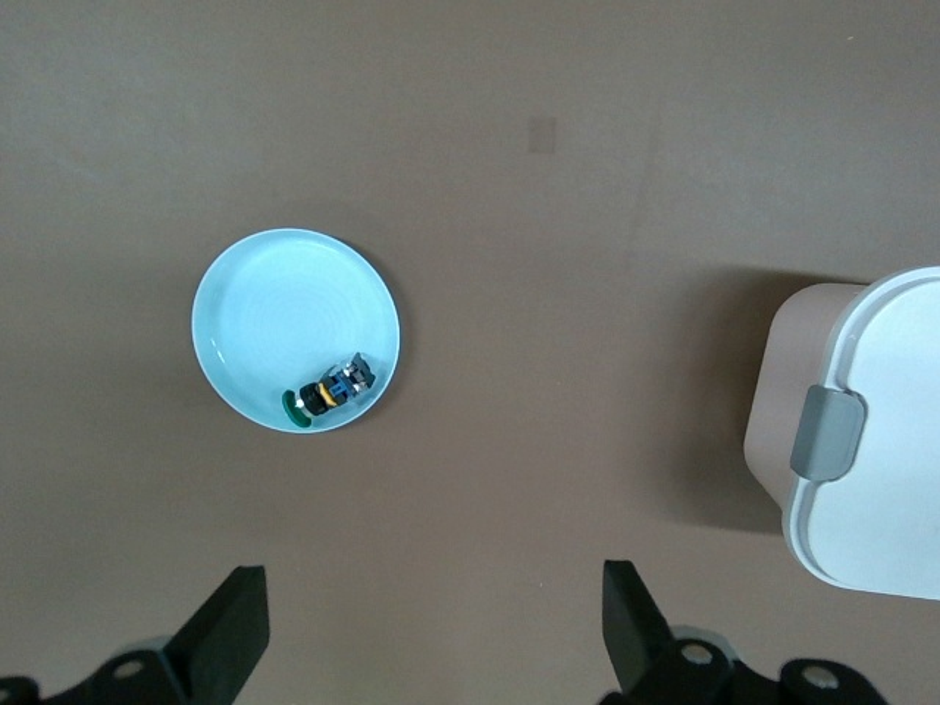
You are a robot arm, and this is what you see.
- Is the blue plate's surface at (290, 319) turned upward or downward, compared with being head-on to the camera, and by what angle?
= 10 deg downward.
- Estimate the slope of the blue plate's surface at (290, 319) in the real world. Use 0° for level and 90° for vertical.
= 1 deg.
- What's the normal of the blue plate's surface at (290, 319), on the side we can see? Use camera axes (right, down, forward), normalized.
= [0.00, 0.22, -0.97]
